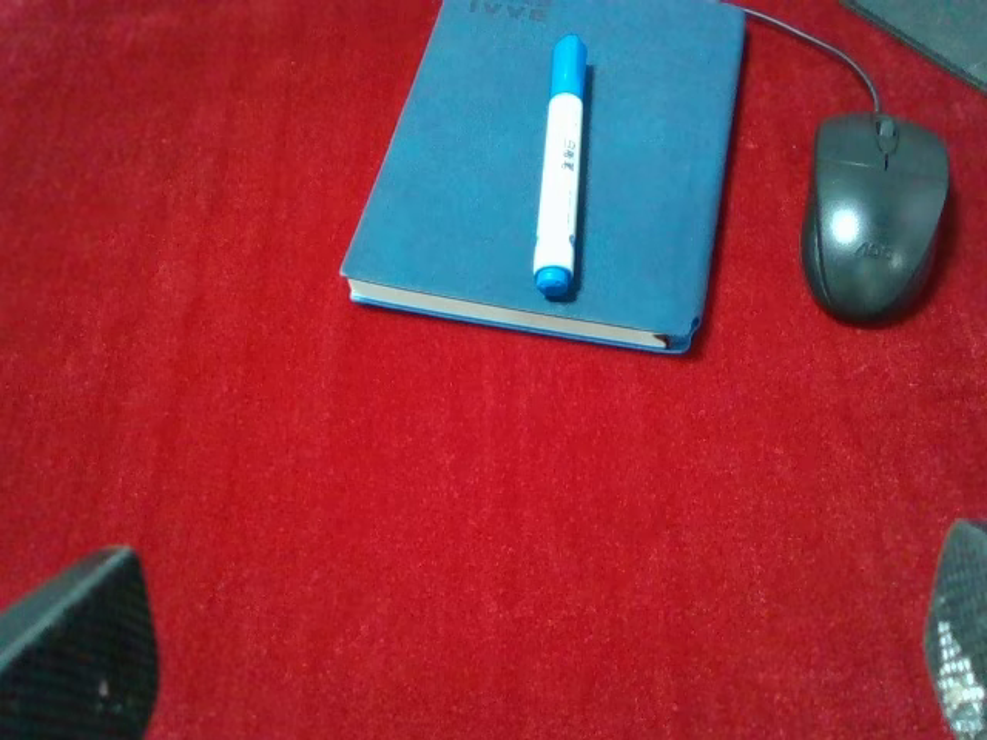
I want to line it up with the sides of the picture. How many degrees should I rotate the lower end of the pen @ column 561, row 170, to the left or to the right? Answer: turn it 5° to the right
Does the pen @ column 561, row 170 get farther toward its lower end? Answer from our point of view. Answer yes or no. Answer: no
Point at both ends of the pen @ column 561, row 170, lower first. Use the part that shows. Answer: column 550, row 297 and column 572, row 34
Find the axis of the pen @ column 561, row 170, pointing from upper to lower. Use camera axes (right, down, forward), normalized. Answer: (-0.10, 0.86, -0.50)
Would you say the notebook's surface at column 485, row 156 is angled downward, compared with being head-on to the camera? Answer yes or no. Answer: no
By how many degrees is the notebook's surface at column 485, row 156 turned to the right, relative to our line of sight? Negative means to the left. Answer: -3
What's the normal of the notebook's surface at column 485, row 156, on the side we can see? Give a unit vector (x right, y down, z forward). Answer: (-0.03, -0.50, -0.87)
